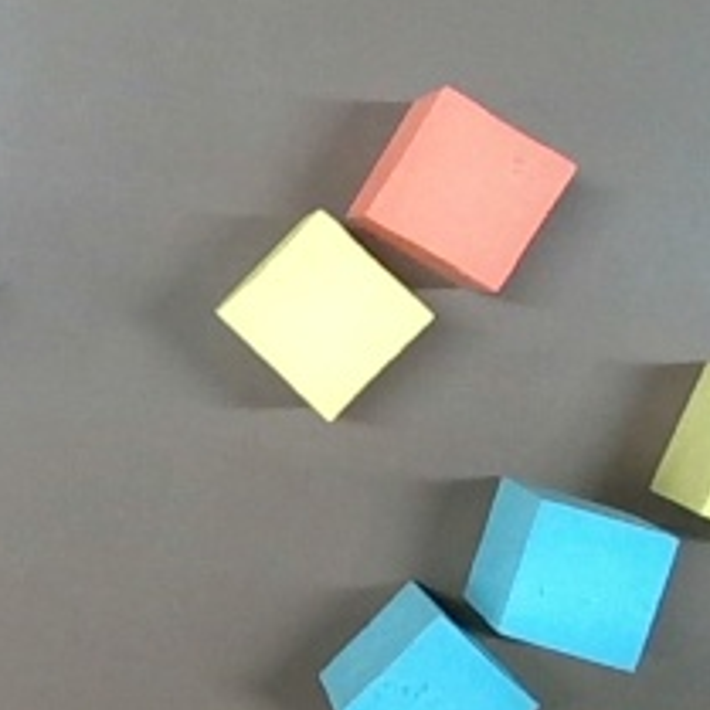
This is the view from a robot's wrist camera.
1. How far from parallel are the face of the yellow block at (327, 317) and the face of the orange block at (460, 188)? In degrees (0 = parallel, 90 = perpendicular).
0 degrees
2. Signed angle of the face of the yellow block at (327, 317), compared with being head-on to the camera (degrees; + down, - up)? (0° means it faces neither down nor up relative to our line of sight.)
2
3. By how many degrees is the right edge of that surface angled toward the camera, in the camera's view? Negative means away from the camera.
-7
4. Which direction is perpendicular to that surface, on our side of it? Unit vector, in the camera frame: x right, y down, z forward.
[0.14, 0.07, -0.99]
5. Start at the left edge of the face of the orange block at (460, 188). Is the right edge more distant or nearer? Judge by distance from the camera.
more distant
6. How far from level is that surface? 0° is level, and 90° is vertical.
1 degree
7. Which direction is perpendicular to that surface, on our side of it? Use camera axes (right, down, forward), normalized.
[0.14, 0.08, -0.99]
